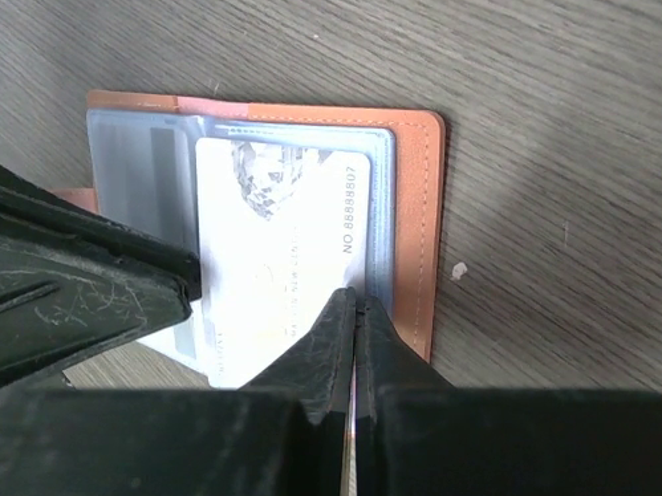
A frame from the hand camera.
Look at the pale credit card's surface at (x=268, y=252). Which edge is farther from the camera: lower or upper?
the lower edge
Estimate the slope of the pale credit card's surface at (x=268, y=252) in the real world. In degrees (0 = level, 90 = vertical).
7 deg
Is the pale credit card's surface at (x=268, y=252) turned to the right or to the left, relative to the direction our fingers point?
to the left
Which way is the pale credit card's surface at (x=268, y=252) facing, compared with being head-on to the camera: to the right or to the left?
to the left
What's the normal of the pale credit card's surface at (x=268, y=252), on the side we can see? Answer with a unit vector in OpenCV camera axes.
(-0.50, 0.25, -0.83)
